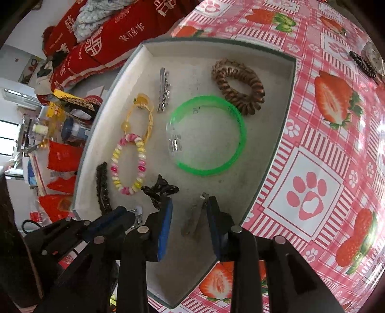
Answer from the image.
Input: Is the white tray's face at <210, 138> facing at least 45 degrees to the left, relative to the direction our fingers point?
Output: No
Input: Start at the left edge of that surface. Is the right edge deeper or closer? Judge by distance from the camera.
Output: Closer
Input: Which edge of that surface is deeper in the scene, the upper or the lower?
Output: Upper
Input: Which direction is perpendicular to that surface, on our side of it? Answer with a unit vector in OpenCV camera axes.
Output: (-0.34, -0.13, -0.93)
